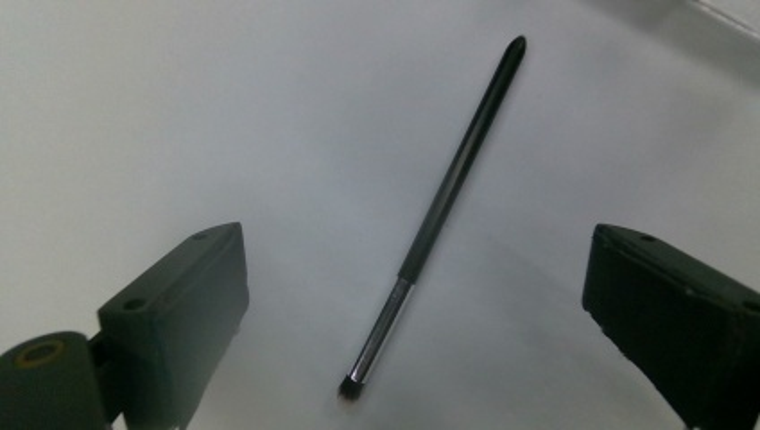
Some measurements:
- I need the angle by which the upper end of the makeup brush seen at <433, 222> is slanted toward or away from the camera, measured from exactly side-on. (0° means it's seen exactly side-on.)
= 5 deg away
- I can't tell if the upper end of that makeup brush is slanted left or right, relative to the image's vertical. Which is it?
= Right
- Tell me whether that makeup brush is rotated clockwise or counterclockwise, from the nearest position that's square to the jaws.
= Clockwise
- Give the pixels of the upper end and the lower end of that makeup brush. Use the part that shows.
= <522, 36> and <346, 400>
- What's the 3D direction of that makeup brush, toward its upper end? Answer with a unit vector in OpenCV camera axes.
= x=0.44, y=-0.90, z=0.02
